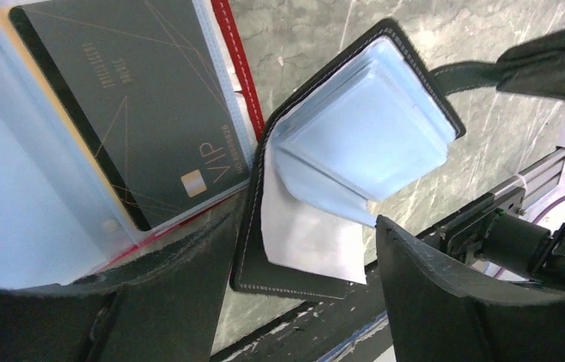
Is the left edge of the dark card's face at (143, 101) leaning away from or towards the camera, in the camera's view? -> Towards the camera
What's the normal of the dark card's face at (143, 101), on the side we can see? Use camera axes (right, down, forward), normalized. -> [0.53, 0.30, -0.79]
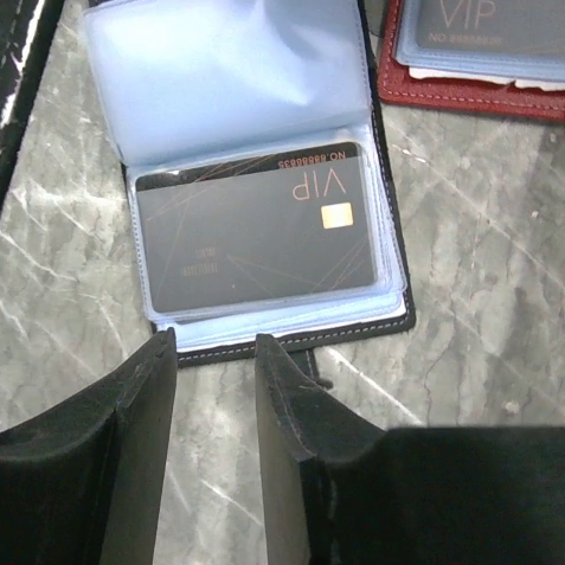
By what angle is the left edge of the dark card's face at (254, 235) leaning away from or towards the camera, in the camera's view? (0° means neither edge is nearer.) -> Away from the camera by 5°
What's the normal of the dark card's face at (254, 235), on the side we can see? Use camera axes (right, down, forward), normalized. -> [-0.03, 0.08, -1.00]
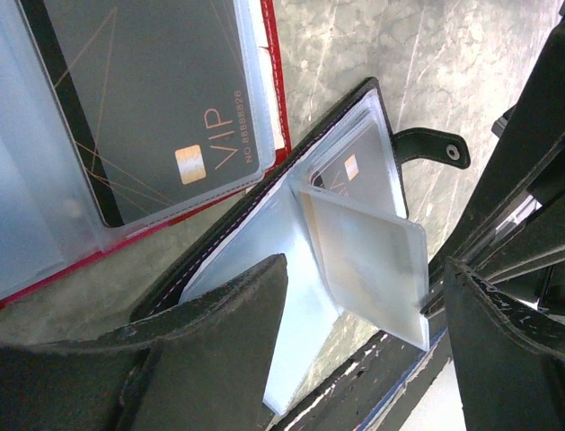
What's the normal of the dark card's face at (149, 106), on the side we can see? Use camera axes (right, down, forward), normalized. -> [0.70, 0.22, -0.68]
